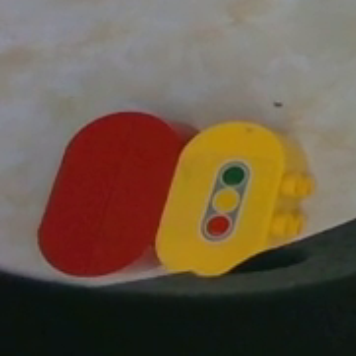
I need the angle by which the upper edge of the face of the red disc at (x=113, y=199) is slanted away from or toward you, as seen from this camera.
4° away
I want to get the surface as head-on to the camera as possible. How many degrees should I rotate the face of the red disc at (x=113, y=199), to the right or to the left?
turn it 23° right
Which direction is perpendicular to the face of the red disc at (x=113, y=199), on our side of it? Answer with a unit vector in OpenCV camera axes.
(-0.35, -0.08, -0.93)
